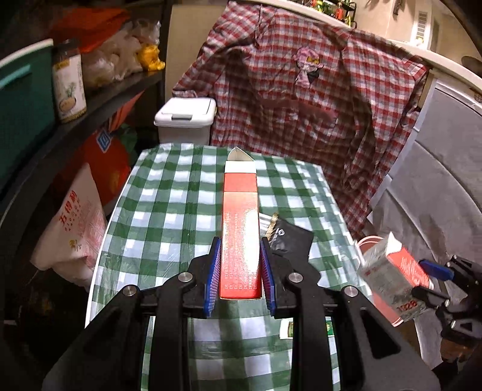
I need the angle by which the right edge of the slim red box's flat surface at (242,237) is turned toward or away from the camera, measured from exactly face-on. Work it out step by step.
Normal (right, down, forward): [0.03, -0.52, -0.85]
Result: Away by 2 deg.
